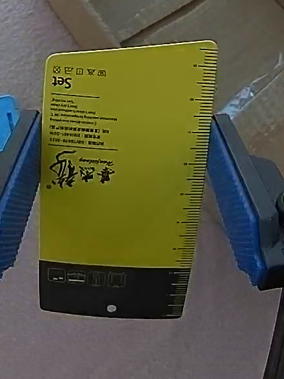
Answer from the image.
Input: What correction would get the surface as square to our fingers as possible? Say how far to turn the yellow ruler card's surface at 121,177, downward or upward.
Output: turn it 26° down
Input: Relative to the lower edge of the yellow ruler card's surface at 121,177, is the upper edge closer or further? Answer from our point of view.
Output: closer
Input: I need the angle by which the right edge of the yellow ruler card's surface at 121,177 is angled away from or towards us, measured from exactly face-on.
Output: 5° towards
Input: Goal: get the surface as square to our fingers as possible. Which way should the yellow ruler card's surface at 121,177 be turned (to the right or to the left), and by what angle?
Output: turn it 5° right
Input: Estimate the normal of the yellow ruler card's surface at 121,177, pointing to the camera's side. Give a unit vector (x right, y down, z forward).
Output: (-0.03, 0.25, -0.97)
